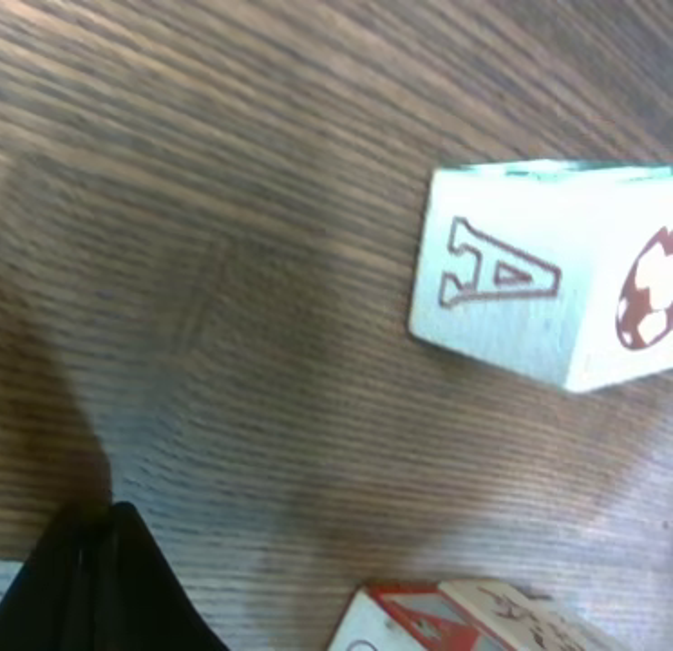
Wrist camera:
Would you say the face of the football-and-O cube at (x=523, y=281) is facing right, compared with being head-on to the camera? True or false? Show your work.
Normal (right, down, forward): [-0.72, 0.16, -0.68]
Result: false
